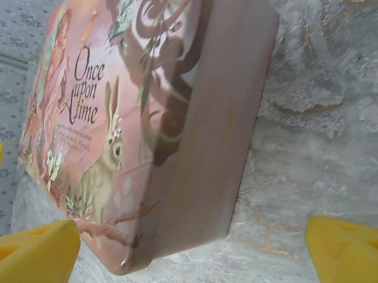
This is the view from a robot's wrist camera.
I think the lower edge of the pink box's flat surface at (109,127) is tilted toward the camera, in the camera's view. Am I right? Yes.
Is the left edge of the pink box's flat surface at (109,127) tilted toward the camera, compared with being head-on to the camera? No.
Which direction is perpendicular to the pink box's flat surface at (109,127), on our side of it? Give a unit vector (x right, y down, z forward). x=-0.67, y=-0.11, z=-0.73
